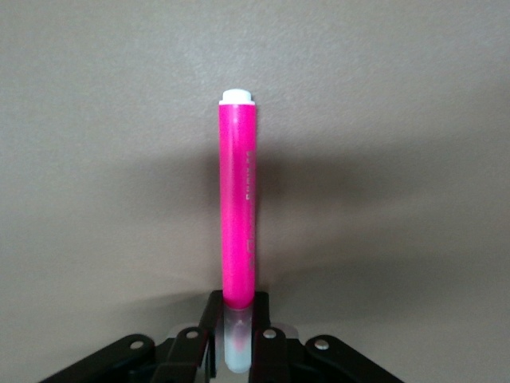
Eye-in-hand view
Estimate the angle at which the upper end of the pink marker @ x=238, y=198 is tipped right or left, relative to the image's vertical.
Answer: 0 deg.
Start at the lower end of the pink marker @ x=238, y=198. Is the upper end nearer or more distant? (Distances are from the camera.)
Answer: Nearer.
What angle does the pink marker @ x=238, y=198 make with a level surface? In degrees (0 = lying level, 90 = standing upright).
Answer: 2 deg.
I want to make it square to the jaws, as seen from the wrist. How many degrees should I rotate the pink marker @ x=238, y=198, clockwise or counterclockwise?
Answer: Turn it 2 deg counterclockwise.
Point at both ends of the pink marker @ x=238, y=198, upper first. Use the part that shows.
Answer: x=238, y=89 and x=239, y=308
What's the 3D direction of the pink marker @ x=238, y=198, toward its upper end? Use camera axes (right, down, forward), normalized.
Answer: (0.01, -0.96, -0.27)
